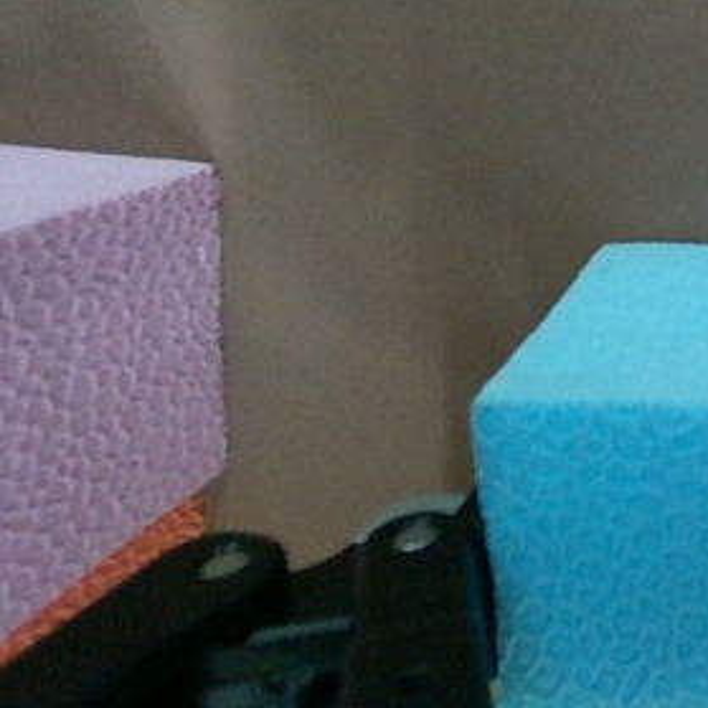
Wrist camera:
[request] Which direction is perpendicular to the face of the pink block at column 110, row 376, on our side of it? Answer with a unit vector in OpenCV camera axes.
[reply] [0.87, 0.14, -0.48]
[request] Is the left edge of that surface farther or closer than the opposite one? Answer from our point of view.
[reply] closer
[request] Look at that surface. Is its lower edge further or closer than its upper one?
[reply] further
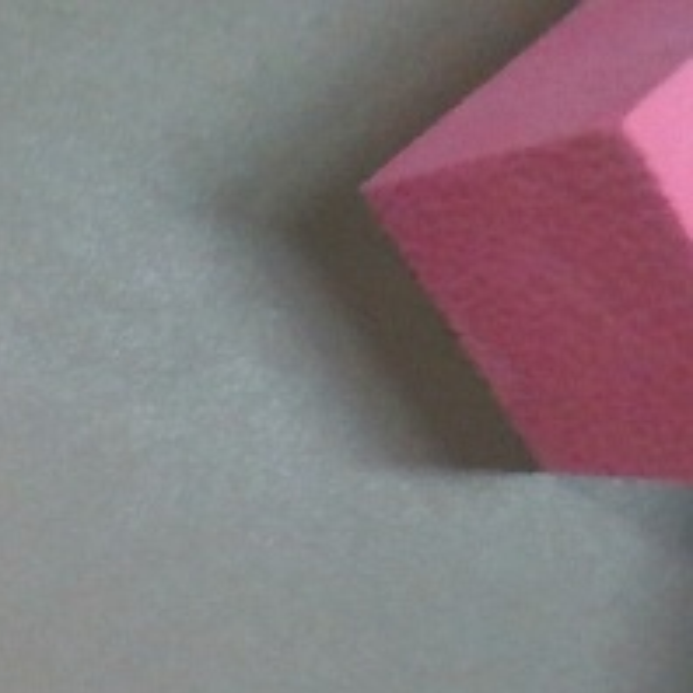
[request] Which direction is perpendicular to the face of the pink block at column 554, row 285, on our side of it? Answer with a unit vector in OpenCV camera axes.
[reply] [-0.70, 0.61, -0.38]
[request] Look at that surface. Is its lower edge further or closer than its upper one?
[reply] further
